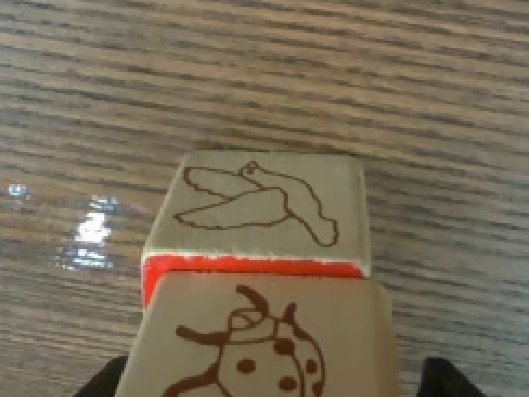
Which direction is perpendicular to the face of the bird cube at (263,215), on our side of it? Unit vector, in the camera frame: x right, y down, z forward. x=0.03, y=-0.85, z=-0.52
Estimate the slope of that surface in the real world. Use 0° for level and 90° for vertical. 89 deg.
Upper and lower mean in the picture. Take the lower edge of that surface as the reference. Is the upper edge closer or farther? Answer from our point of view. Farther.
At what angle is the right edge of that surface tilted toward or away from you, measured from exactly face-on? Away by 3 deg.
